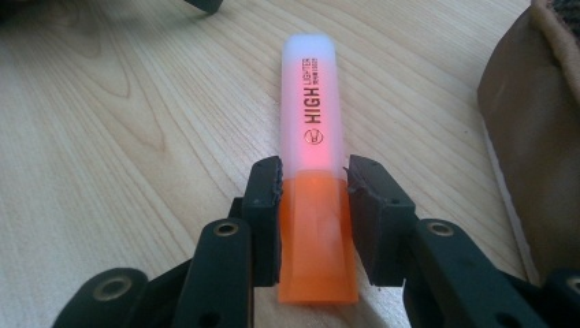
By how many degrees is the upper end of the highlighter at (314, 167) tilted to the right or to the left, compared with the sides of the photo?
left by 2°

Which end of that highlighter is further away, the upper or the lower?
upper

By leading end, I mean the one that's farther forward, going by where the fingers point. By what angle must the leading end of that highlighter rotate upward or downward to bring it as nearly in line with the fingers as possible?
turn it down by 42°

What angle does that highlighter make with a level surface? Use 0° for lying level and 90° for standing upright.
1°

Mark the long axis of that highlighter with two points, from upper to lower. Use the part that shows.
(310, 33) and (317, 302)

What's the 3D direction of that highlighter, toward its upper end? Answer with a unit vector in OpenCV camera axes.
x=0.02, y=-0.87, z=0.50

